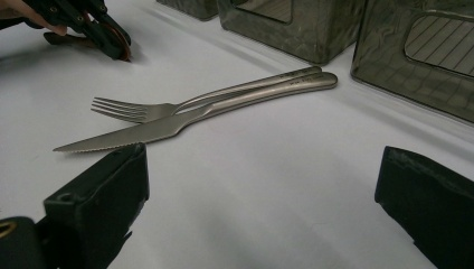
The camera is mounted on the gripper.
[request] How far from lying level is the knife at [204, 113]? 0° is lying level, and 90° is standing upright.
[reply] 0°
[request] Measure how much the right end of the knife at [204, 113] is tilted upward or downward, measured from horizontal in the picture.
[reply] 17° up
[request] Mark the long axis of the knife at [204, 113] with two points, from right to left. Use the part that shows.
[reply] [335, 73] and [57, 159]
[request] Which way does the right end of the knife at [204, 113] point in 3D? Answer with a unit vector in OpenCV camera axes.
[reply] x=0.95, y=-0.30, z=0.08
